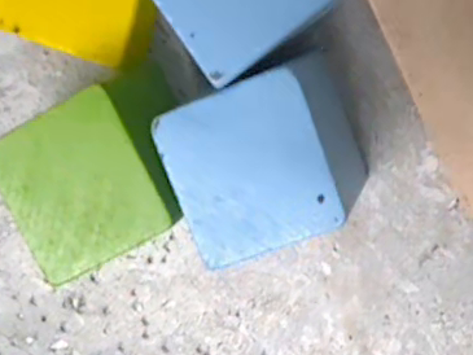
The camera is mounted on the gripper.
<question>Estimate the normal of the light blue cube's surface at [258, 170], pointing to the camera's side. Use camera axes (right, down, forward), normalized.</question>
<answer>(-0.24, 0.25, -0.94)</answer>
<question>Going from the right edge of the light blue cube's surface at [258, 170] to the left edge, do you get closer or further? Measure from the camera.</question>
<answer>Further.</answer>
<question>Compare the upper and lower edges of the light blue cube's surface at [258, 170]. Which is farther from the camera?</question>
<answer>Lower.</answer>
